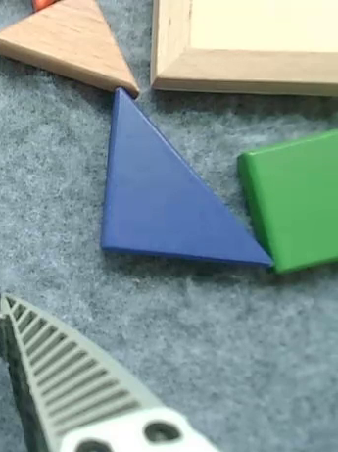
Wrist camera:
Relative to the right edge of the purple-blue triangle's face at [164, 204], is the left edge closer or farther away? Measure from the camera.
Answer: Closer
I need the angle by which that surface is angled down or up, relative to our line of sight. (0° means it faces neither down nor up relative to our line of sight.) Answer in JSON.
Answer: {"direction": "up", "degrees": 9}
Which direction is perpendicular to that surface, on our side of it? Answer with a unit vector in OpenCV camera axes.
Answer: (0.25, -0.11, -0.96)
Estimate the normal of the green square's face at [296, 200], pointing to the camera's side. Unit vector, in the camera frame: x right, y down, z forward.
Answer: (0.19, -0.09, -0.98)
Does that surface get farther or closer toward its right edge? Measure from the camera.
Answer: Farther
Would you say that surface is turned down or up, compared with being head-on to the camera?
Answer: Up
